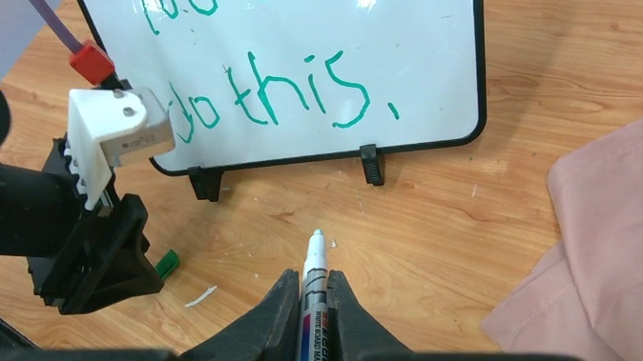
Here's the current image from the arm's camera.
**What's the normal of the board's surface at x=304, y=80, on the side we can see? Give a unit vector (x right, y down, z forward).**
x=-0.27, y=0.44, z=-0.86

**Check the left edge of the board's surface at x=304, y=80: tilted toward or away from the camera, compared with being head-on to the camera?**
Away from the camera.

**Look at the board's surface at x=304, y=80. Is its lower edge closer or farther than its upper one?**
Farther.

